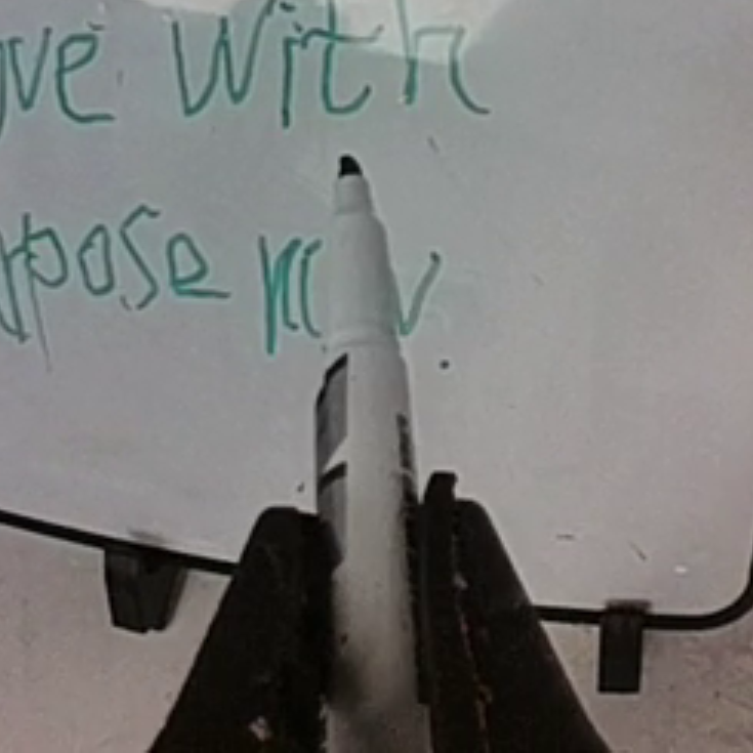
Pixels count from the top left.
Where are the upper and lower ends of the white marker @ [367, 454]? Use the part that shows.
[356, 157] and [379, 752]
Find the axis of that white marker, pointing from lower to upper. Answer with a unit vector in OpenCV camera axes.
(-0.04, -0.74, 0.67)
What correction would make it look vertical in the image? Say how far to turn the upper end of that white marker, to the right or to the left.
Turn it right by 2°
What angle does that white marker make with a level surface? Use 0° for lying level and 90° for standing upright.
12°
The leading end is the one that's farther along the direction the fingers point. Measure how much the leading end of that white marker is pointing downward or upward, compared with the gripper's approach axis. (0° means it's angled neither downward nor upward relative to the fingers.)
Up by 2°
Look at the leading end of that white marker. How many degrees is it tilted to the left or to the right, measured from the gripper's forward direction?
Left by 1°
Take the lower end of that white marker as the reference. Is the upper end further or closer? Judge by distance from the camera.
Further
